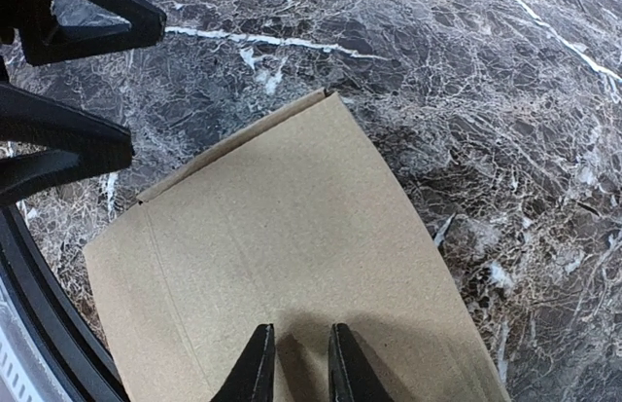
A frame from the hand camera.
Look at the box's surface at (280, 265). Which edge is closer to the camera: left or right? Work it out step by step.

Normal (right, down, forward): x=-0.18, y=-0.21, z=-0.96
Result: the right edge

